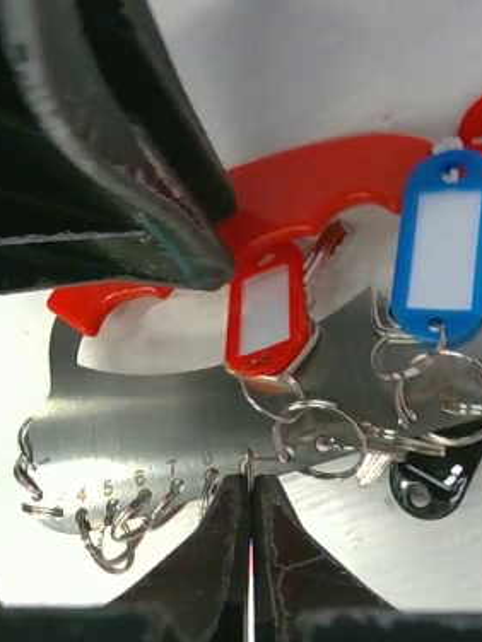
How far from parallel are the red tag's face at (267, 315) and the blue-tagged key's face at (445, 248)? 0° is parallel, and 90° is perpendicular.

21°.

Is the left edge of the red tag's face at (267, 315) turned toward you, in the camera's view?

No.

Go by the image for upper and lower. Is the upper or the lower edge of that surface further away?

Upper.

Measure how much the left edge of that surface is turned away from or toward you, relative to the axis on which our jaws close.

Away by 23°.

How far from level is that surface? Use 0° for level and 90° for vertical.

44°.

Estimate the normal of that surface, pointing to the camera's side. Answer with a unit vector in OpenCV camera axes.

[-0.41, -0.62, -0.67]

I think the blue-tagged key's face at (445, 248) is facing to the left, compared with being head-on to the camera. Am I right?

Yes.

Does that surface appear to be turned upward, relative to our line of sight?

Yes.

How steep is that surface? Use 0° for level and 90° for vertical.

24°.

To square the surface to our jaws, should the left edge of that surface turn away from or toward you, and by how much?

Turn it toward me by 23°.

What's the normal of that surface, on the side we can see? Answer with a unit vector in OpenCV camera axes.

[-0.42, -0.32, -0.85]

